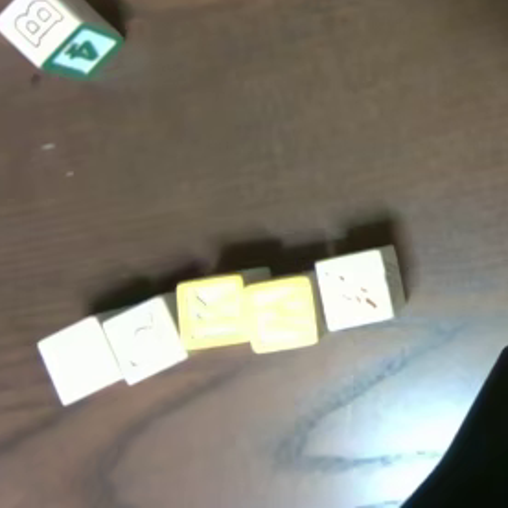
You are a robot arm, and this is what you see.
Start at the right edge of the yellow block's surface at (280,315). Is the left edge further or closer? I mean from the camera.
Further.
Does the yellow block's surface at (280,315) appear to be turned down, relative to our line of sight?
Yes.
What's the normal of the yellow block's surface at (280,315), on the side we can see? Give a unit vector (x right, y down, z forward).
x=-0.41, y=0.08, z=-0.91
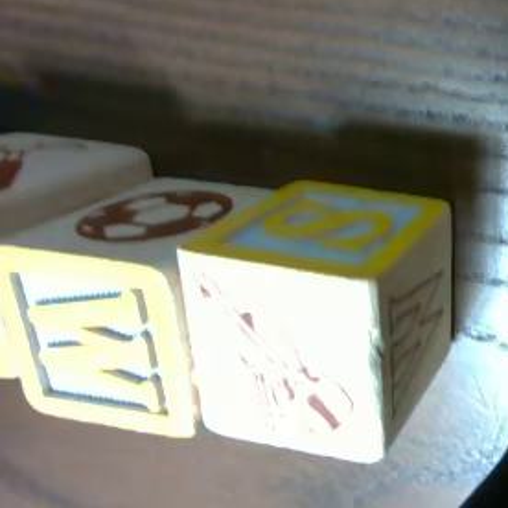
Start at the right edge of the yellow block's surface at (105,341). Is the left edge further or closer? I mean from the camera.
Further.
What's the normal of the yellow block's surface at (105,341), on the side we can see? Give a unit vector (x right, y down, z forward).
x=-0.58, y=0.40, z=-0.71
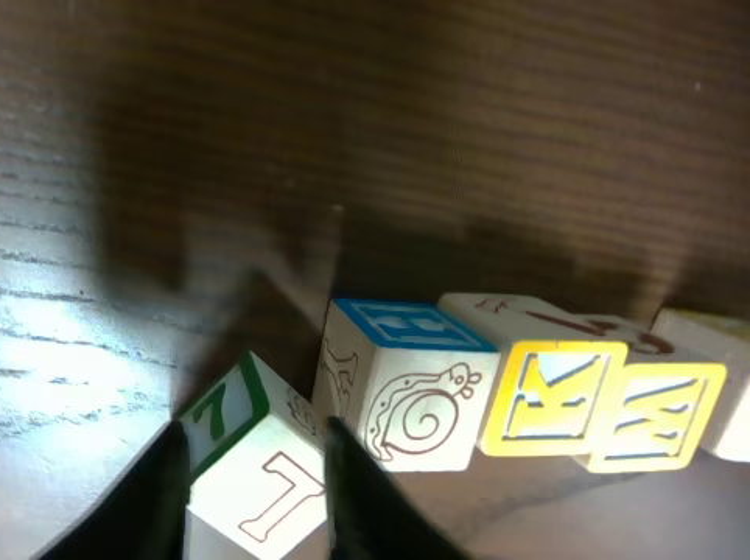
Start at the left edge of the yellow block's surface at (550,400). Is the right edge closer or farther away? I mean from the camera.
Farther away.
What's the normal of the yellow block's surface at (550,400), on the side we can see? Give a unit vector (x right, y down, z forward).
x=0.39, y=0.30, z=-0.87
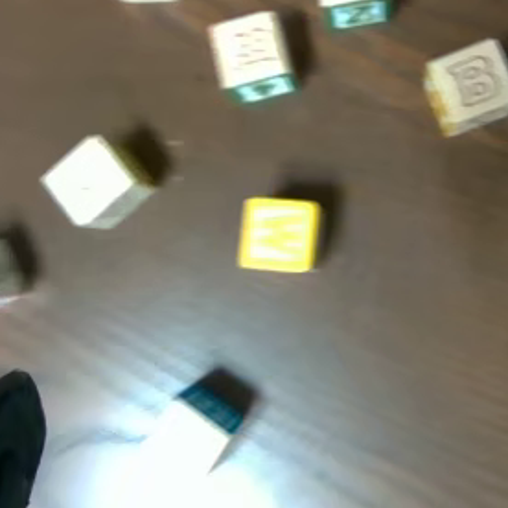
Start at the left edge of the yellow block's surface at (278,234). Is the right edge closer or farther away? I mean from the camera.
Closer.
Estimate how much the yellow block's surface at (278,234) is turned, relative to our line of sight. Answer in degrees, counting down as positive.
0
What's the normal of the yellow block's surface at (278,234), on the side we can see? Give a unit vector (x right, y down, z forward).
x=-0.22, y=0.03, z=-0.97
